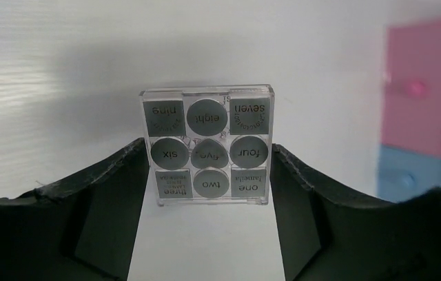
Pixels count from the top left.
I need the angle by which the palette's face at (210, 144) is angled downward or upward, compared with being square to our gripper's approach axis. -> 26 deg upward
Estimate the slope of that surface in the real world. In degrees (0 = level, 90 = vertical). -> 33 deg
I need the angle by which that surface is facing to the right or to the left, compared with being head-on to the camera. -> 3 deg to the left
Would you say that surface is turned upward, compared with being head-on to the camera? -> No
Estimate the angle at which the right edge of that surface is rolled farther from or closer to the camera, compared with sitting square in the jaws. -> 0 deg
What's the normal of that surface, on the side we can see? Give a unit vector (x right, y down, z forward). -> x=-0.01, y=0.48, z=-0.88
